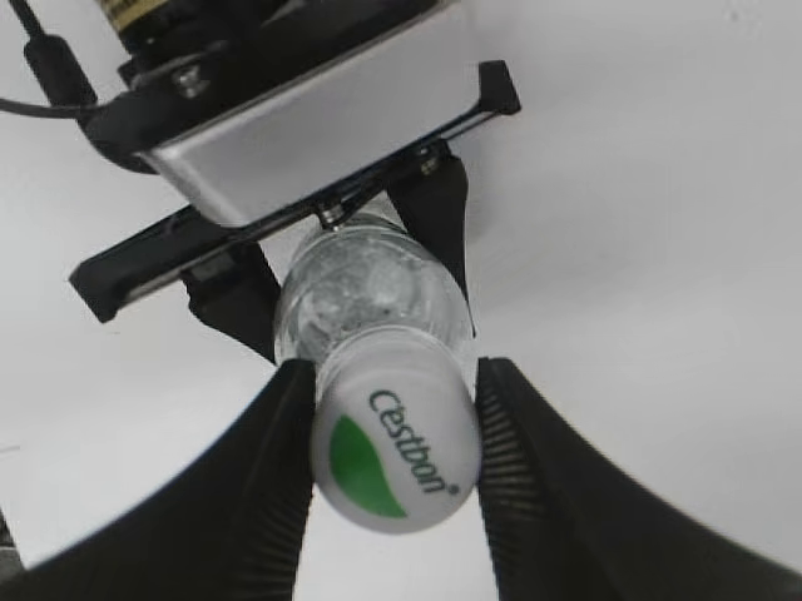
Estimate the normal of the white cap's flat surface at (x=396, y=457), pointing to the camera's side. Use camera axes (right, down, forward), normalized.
(0.02, 0.24, -0.97)
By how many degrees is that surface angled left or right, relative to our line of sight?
1° right
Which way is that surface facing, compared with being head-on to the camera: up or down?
down
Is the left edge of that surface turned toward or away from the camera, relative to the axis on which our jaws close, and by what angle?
0°
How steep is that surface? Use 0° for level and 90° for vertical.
4°
